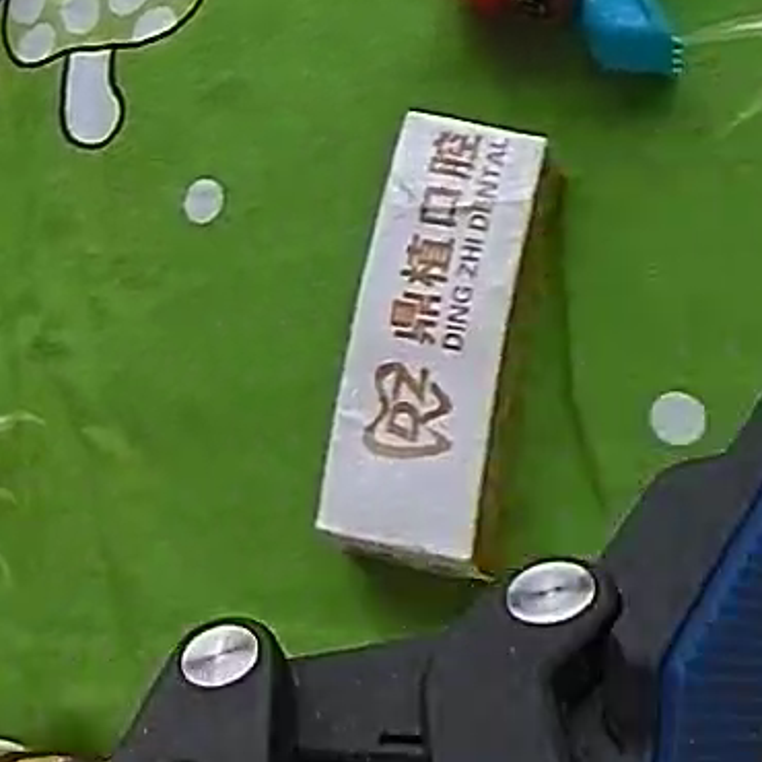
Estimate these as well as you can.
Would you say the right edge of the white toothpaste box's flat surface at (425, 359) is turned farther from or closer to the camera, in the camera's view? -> closer
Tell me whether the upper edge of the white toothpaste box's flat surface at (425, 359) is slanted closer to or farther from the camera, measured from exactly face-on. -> farther
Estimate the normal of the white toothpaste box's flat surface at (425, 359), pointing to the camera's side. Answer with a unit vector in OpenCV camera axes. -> [-0.36, -0.30, -0.88]
